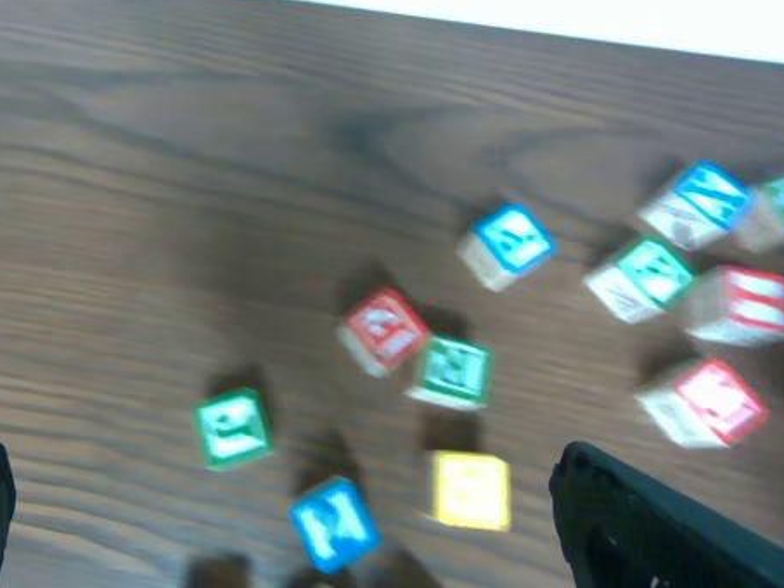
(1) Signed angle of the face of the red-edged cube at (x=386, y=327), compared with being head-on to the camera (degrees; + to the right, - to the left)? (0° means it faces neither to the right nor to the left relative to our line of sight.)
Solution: 8
